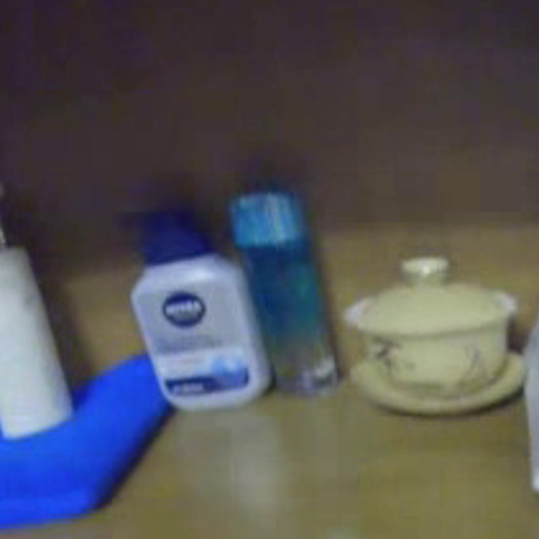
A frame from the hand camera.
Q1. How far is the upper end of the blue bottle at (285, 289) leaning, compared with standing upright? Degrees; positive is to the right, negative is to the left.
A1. 0

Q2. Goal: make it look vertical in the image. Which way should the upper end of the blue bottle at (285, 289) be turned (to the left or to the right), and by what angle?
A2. turn it right by 14 deg

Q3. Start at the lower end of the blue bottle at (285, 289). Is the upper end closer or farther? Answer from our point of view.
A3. closer

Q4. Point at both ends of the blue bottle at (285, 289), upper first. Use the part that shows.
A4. (258, 187) and (311, 394)

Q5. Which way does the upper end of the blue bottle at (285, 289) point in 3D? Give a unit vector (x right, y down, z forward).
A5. (-0.20, -0.94, -0.28)

